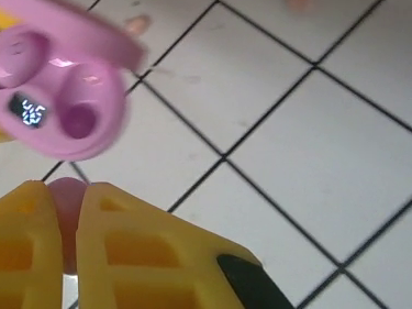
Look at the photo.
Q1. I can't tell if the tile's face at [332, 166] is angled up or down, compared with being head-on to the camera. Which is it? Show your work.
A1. Normal (right, down, forward): x=-0.20, y=-0.17, z=-0.97
Result: Up

